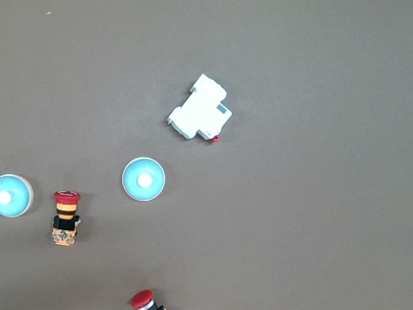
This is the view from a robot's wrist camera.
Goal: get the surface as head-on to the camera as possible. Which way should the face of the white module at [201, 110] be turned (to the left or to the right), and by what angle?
Turn it 9° left.
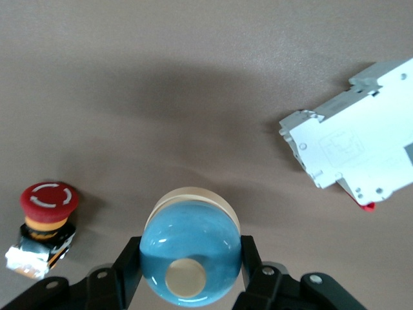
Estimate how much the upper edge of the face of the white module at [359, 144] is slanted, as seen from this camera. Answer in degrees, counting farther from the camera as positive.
-16
